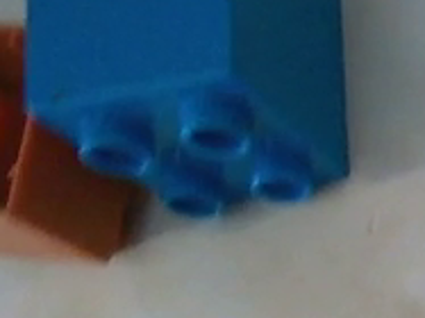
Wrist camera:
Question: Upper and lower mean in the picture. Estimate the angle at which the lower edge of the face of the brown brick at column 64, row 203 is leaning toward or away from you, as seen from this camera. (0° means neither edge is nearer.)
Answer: 6° away

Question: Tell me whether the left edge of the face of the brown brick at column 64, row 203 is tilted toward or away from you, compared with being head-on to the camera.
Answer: toward

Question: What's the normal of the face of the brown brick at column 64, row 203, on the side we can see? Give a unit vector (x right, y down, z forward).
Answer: (0.80, 0.07, -0.60)

